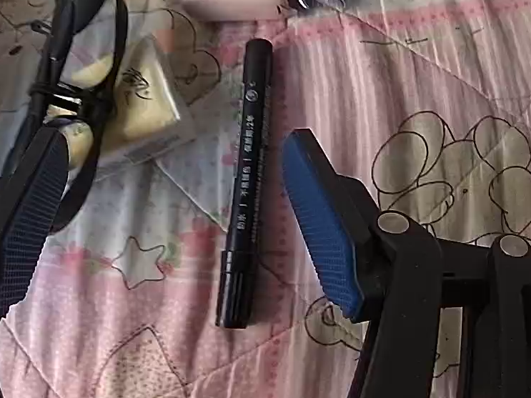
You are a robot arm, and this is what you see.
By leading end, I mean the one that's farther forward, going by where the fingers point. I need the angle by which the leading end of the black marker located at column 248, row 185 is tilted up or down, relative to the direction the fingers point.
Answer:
44° up.
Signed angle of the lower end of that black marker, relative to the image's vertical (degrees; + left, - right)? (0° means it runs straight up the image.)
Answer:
6
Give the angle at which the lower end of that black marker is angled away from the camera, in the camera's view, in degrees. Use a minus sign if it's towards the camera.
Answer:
-13
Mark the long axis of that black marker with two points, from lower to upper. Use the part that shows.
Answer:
column 228, row 328 and column 261, row 38
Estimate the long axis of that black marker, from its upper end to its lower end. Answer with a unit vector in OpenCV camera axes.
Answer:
(-0.08, 0.98, -0.17)
